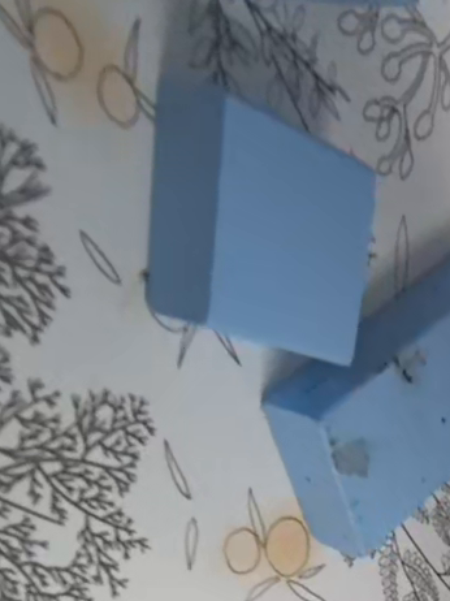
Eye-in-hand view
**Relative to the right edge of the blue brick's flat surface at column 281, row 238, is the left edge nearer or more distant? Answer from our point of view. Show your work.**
Normal (right, down, forward): (0.62, 0.06, -0.79)
Result: nearer

